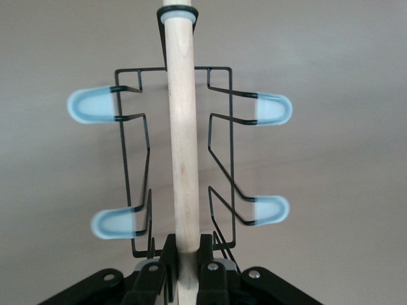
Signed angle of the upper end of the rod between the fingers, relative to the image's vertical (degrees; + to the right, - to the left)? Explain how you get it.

Ends: upper (179,17); lower (191,304)
Result: -2

